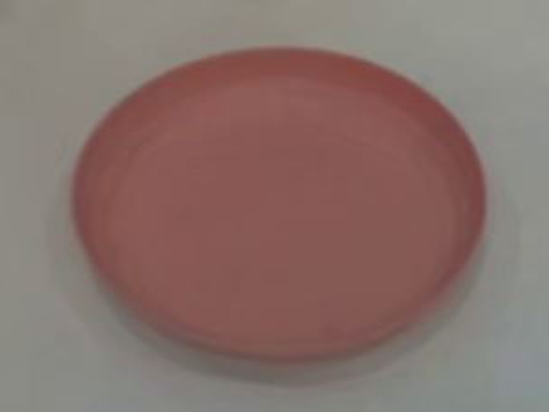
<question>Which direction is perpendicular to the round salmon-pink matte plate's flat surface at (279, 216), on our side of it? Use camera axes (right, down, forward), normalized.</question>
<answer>[-0.05, -0.67, -0.74]</answer>
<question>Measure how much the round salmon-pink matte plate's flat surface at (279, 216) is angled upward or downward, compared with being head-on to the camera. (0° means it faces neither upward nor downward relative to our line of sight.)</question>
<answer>42° up</answer>
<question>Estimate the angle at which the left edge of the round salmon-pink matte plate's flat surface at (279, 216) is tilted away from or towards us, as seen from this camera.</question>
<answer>4° away</answer>
